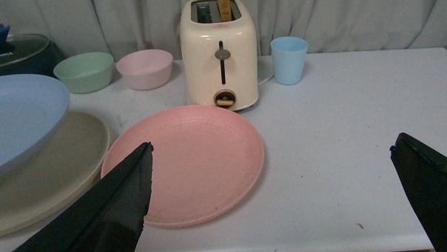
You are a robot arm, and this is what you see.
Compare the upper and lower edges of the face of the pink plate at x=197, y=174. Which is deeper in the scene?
The upper edge.
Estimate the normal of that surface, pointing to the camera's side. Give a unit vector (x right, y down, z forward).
x=-0.07, y=-0.78, z=-0.63
